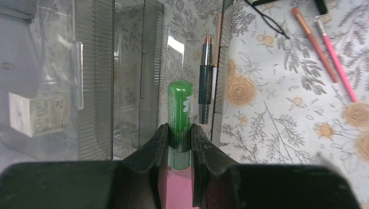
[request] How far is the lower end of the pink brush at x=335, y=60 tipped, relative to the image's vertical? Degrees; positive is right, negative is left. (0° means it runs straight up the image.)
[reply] 25
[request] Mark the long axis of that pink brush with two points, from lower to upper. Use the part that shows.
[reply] x=355, y=102 and x=317, y=19
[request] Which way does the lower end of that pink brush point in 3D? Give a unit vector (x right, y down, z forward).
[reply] x=0.38, y=0.92, z=-0.06
